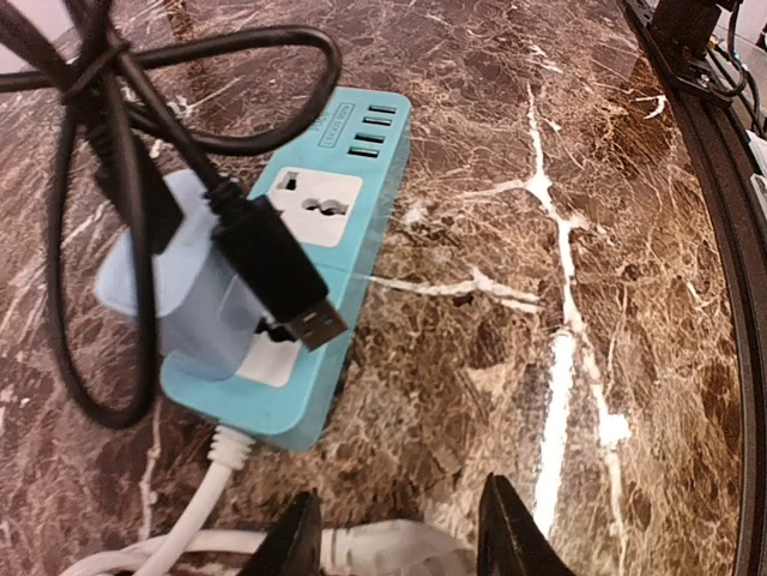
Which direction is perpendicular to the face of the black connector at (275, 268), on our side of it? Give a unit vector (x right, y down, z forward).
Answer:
x=0.32, y=0.49, z=-0.81
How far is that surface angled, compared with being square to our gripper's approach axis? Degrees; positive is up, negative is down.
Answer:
-8
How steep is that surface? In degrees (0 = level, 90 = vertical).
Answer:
63 deg
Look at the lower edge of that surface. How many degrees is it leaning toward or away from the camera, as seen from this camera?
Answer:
away from the camera by 27 deg
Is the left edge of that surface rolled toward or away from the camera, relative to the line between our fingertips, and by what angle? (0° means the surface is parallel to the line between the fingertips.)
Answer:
toward the camera by 18 deg
